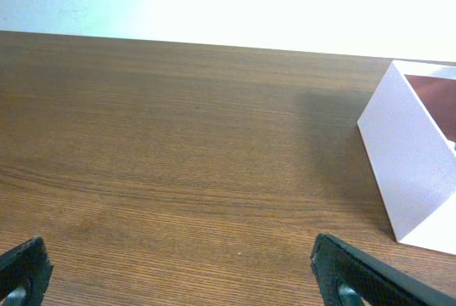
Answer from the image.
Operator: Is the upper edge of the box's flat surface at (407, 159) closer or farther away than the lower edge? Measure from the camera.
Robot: farther away
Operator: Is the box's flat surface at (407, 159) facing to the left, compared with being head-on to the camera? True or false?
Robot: true
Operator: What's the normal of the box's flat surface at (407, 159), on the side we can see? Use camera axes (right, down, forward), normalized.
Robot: (-0.98, -0.18, 0.01)
